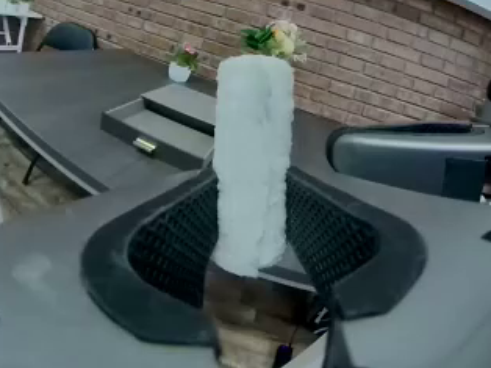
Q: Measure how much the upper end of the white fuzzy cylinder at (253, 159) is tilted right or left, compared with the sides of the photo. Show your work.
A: Ends: upper (255, 55); lower (251, 275)
Result: right by 1°
